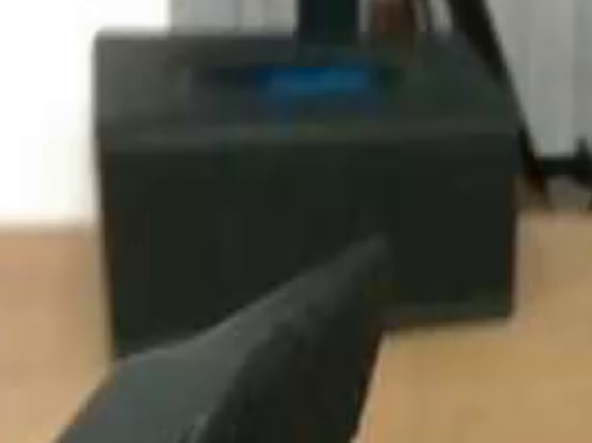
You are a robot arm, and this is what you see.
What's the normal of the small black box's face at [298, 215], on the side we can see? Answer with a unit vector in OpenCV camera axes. [0.12, 0.35, -0.93]
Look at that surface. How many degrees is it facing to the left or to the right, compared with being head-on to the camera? 8° to the right
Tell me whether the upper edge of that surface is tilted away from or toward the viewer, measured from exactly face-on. toward the viewer
